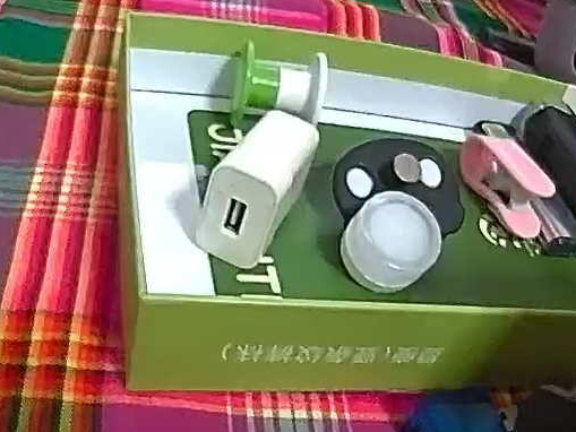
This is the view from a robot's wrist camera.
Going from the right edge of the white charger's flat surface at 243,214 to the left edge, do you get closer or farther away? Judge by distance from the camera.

Farther away.

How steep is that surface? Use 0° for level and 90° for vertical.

89 degrees.

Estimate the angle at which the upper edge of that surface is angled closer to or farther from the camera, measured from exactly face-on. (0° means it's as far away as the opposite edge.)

35 degrees closer.

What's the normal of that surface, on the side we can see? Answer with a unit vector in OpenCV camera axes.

(-0.31, 0.53, -0.79)

